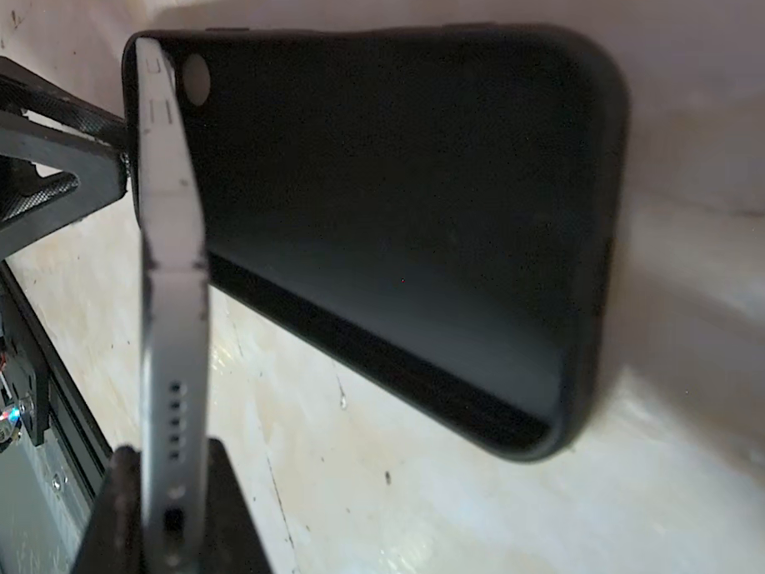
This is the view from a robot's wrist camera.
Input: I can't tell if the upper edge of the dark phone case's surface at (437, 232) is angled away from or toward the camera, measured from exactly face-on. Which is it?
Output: toward the camera
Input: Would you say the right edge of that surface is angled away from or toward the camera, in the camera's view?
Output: toward the camera
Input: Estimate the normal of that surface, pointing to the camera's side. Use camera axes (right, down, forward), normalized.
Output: (-0.60, 0.31, -0.74)
